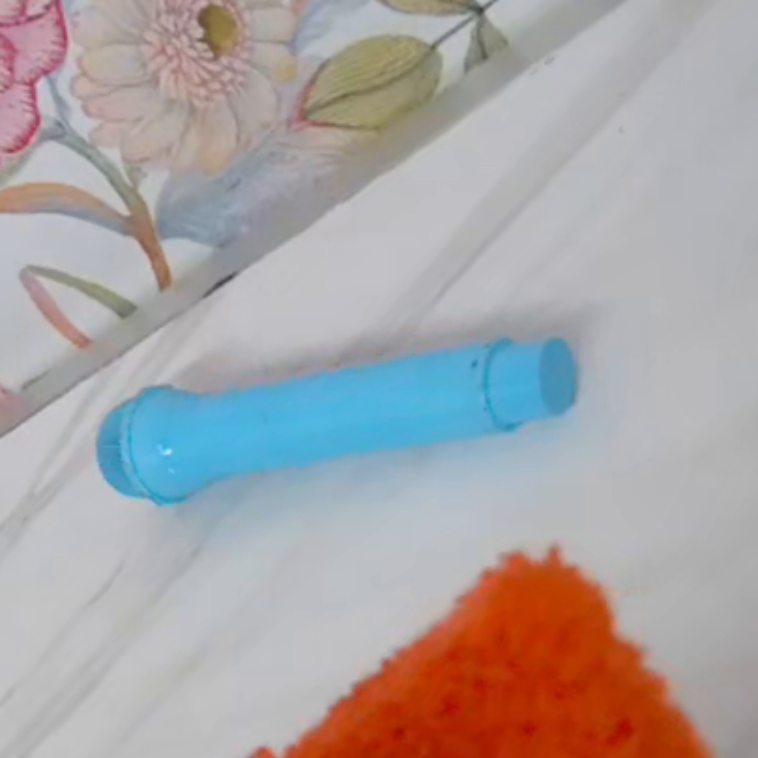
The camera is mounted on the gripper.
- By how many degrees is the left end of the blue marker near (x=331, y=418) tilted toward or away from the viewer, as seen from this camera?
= Away from the viewer by 38°.
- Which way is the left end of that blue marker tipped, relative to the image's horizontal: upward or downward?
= Downward.
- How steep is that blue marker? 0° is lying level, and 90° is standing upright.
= 5°.
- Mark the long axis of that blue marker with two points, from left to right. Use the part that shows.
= (x=98, y=459) and (x=576, y=373)
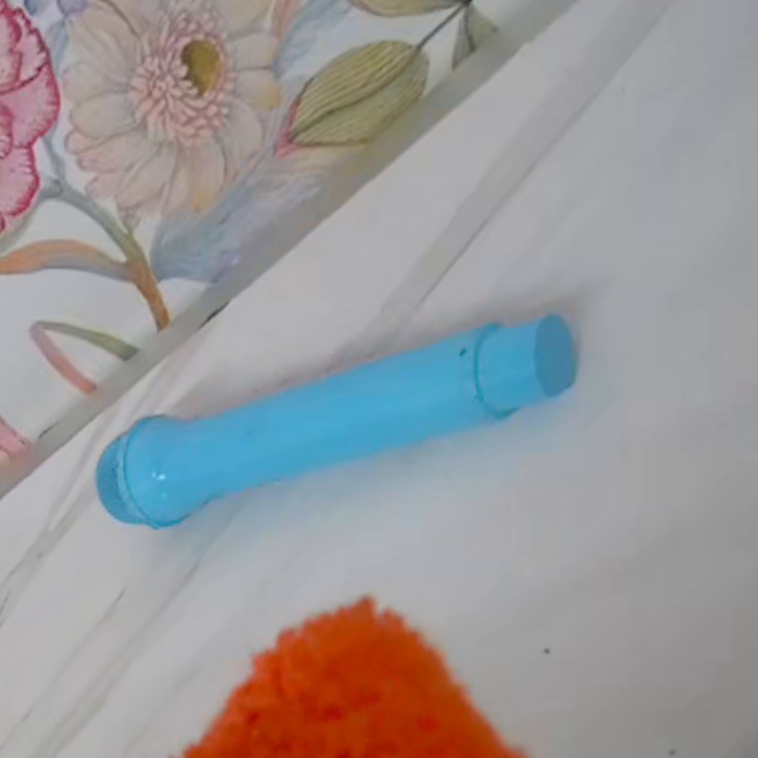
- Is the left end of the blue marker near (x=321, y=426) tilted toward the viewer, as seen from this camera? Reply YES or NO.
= NO
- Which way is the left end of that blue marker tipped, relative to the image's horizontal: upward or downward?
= Downward.
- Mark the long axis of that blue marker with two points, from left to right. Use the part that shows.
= (x=99, y=492) and (x=575, y=349)
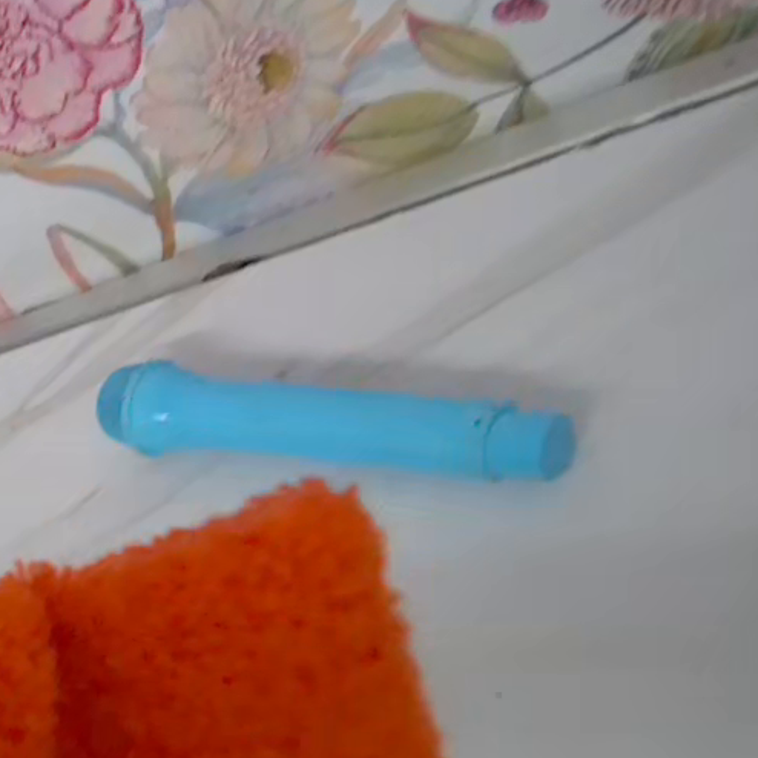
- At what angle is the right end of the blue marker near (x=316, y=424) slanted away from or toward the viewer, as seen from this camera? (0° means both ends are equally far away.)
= Toward the viewer by 33°.
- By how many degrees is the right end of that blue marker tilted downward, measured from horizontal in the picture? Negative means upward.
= 6
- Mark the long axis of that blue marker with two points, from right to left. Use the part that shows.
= (x=574, y=452) and (x=98, y=400)
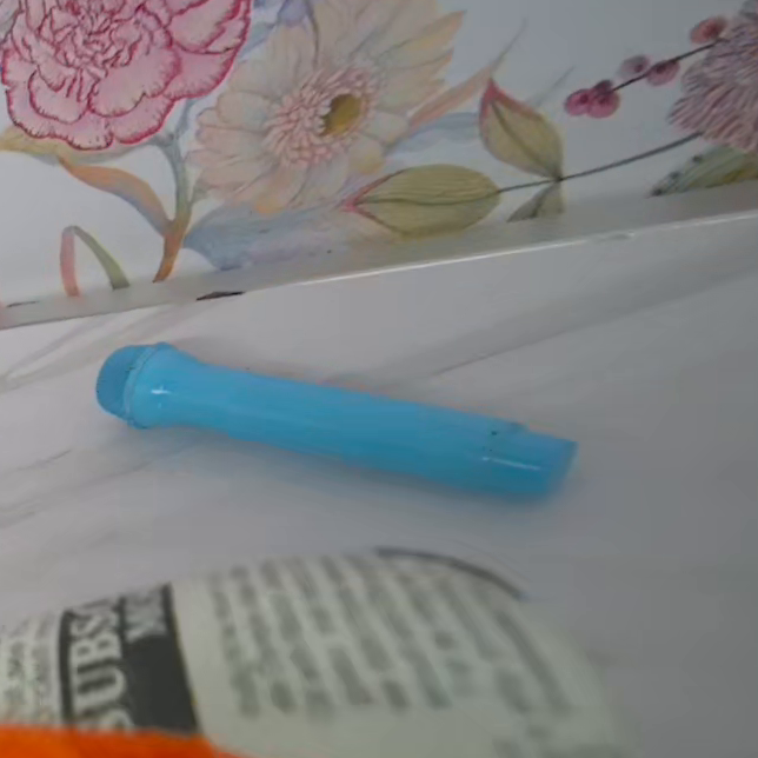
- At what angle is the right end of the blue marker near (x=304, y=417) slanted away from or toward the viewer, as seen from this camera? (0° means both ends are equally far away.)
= Toward the viewer by 22°.
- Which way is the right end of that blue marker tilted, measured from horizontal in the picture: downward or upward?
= Downward.
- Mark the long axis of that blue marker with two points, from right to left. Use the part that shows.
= (x=567, y=473) and (x=99, y=374)
